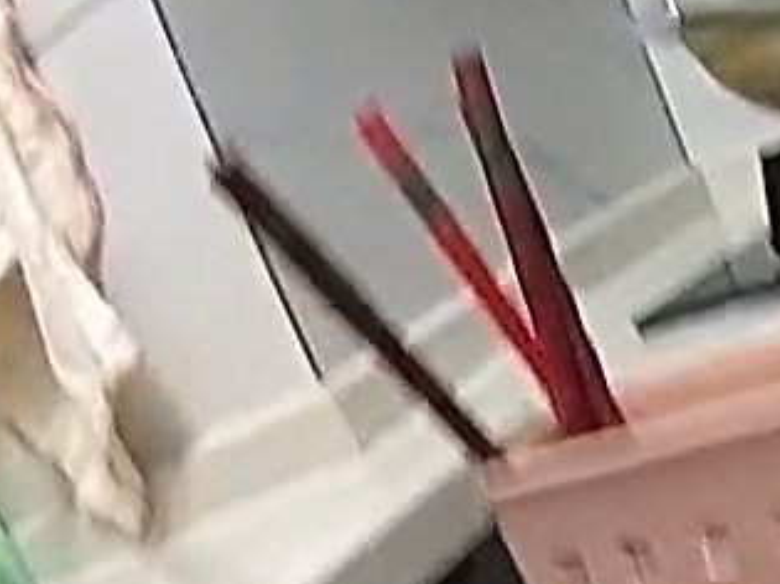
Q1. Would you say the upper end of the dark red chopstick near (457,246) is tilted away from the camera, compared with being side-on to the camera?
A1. Yes

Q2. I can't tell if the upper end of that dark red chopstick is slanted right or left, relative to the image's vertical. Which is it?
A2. Left

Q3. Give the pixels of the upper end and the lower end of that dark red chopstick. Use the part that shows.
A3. (360,108) and (556,386)

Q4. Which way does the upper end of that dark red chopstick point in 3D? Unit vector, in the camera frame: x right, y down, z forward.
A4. (-0.56, -0.79, 0.24)

